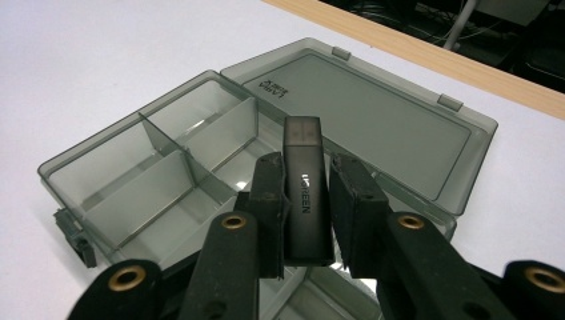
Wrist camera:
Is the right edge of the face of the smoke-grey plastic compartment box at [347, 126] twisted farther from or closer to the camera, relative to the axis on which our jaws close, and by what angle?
2° farther
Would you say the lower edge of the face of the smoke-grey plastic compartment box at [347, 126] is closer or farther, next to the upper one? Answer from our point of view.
Closer
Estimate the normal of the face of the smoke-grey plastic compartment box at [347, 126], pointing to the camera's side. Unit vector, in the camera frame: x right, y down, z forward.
[0.04, -0.59, -0.80]
